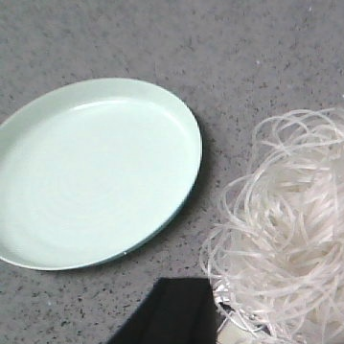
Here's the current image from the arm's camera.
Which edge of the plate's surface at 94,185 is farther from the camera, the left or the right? Left
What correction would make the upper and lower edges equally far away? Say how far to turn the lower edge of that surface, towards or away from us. Turn it 35° away from us
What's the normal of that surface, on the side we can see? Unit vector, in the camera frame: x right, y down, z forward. [-0.27, -0.56, -0.79]
